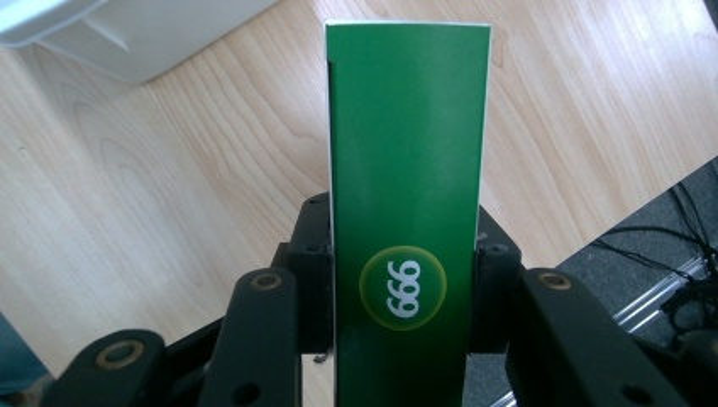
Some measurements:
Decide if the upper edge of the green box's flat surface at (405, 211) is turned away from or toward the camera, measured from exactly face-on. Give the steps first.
Normal (right, down, forward): [0.00, 0.22, -0.98]
Result: toward the camera
